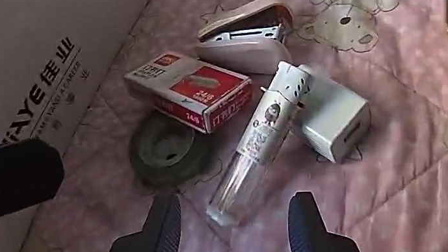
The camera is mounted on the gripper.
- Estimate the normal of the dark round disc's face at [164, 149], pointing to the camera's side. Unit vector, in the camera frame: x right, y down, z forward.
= (-0.37, -0.48, -0.80)
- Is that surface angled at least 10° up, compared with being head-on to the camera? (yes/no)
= yes
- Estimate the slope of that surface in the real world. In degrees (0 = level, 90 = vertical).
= 2°
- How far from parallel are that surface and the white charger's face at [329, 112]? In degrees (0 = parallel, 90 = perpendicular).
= 2°
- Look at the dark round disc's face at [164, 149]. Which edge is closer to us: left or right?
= right
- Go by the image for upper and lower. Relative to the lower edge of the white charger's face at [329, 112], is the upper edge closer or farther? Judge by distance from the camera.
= farther
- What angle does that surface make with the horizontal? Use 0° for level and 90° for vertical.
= 1°
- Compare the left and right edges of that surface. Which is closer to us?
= right
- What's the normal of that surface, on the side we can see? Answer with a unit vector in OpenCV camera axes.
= (-0.37, -0.50, -0.78)
